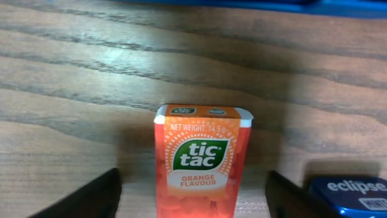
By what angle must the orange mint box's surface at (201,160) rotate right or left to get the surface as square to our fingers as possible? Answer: Turn it left by 6°
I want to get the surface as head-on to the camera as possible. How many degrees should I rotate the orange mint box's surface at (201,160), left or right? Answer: Turn it left by 6°
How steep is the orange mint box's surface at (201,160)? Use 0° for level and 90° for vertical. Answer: 1°
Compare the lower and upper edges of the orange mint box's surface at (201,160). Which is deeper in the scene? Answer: Lower
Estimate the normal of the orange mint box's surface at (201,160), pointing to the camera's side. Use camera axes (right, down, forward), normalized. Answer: [0.06, 0.33, -0.94]
